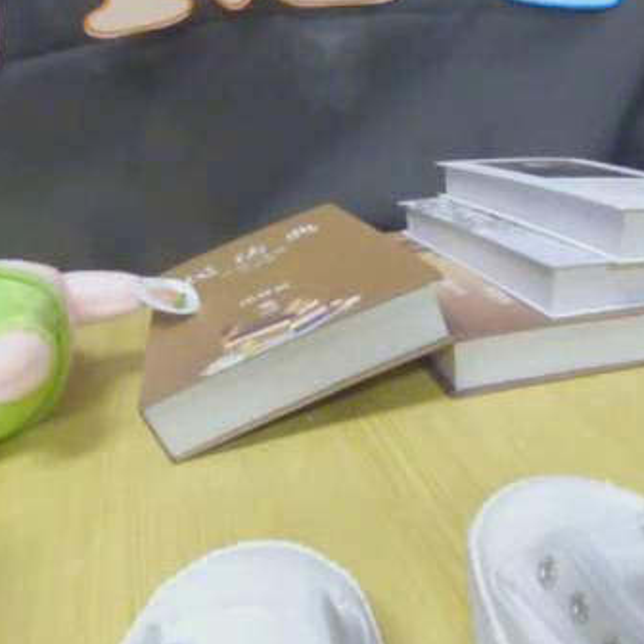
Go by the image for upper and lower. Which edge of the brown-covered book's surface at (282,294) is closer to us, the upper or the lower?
lower
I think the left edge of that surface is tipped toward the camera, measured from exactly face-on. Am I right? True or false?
false
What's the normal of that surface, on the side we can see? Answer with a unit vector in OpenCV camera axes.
x=-0.37, y=-0.84, z=-0.40
